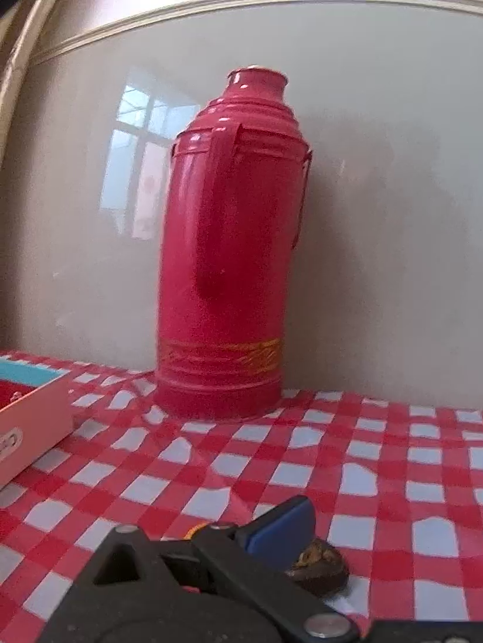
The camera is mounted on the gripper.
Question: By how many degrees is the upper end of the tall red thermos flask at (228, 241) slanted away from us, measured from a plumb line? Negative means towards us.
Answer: -1

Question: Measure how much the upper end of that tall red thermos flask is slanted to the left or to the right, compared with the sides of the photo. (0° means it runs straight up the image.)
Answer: 7° right

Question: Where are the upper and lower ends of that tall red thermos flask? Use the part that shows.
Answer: (263, 68) and (221, 419)

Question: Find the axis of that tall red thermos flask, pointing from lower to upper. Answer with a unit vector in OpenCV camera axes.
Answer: x=0.04, y=-0.98, z=-0.21

